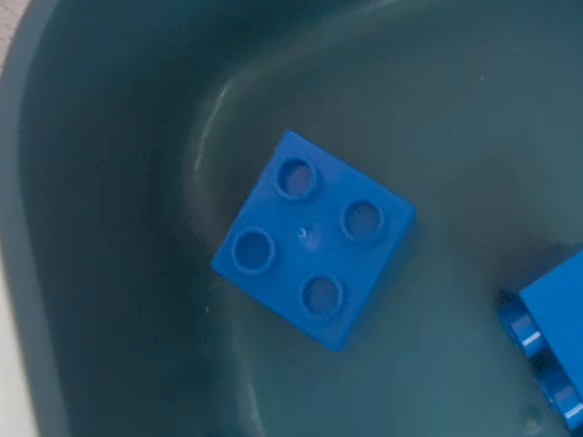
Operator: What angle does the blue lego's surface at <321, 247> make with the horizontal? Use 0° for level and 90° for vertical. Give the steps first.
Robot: Normal (right, down, forward): x=-0.20, y=-0.04, z=-0.98
Up: x=-0.20, y=-0.08, z=-0.98
Result: 2°
